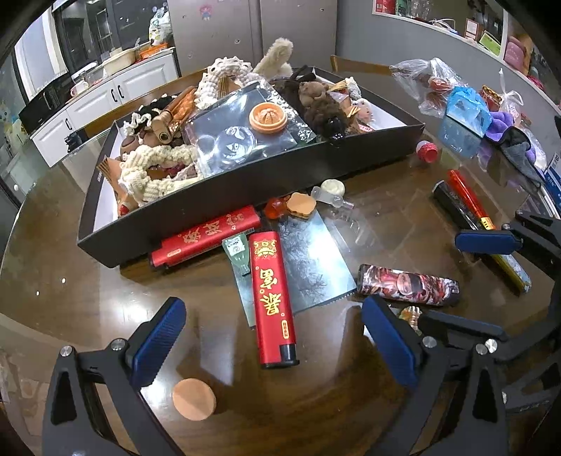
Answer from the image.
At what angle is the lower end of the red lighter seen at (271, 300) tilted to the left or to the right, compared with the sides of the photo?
8 deg to the right.
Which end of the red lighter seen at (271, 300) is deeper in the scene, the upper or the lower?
The upper end.
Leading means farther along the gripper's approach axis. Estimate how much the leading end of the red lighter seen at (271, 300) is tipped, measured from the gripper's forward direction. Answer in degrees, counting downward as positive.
-42
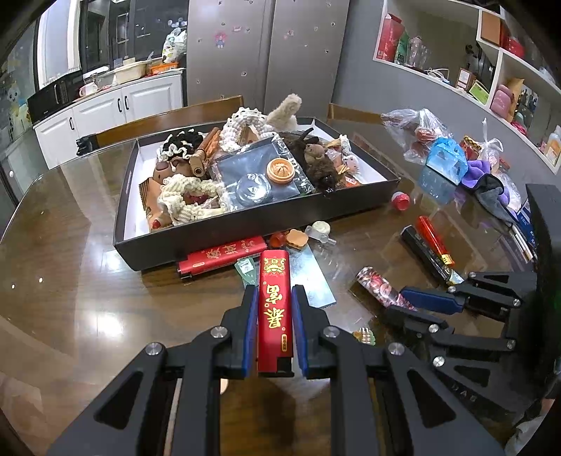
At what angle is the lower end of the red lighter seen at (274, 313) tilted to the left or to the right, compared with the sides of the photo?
0 deg.
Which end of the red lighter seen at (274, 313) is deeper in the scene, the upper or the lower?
The upper end.
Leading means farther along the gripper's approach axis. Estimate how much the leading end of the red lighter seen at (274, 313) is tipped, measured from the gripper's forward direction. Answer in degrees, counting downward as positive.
-38
